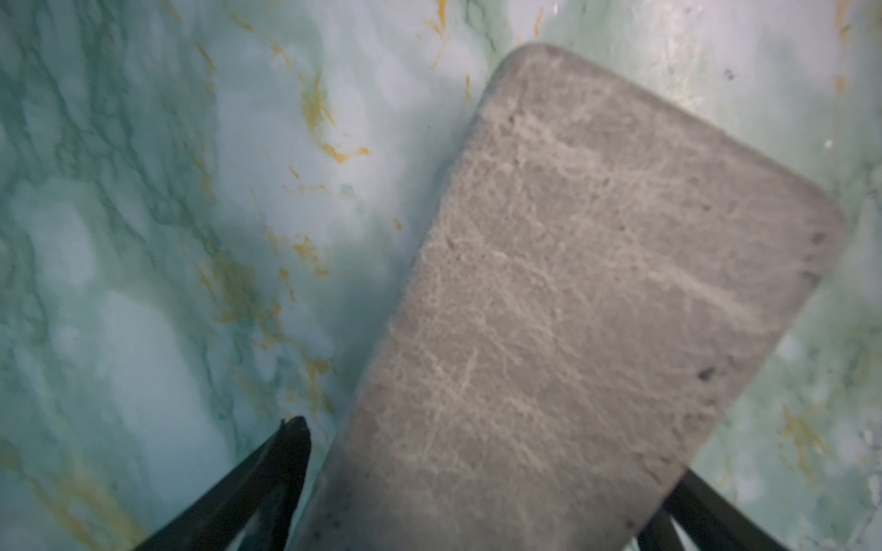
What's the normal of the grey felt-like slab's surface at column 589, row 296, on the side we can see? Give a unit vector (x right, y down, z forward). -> [-0.15, 0.21, -0.97]
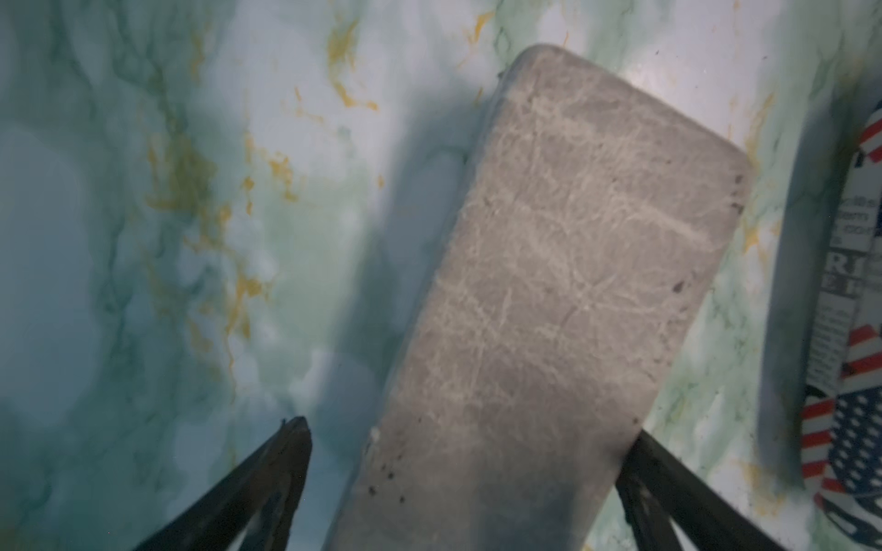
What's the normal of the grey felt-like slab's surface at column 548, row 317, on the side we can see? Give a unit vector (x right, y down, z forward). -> [-0.02, 0.16, -0.99]
